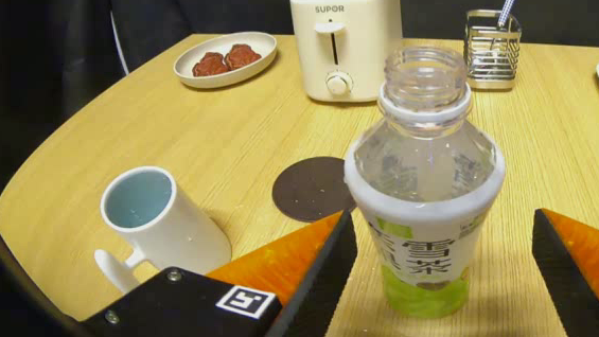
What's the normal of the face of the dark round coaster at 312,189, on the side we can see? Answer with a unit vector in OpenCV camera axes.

(-0.29, -0.68, -0.67)

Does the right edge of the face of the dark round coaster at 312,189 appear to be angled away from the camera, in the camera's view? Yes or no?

No

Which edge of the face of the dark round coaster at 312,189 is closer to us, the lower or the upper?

Lower

